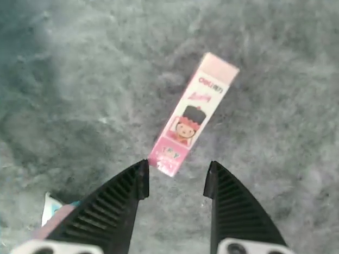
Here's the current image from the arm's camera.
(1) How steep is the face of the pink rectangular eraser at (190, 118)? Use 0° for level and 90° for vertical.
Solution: 1 degree.
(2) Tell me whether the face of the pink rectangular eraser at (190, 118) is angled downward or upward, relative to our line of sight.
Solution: Downward.
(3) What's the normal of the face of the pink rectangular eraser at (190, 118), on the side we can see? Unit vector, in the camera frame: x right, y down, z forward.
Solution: (-0.08, 0.28, -0.96)
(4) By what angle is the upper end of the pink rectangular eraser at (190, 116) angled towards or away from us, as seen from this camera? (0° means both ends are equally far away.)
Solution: 13 degrees towards us.
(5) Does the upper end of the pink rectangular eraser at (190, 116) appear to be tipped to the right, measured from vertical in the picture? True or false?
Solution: True.
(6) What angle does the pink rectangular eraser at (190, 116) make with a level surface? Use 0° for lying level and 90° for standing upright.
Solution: 0 degrees.
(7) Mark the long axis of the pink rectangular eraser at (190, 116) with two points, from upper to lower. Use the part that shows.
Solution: (222, 59) and (160, 170)
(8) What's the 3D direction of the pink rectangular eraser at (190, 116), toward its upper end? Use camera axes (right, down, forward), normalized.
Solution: (0.45, -0.84, -0.29)
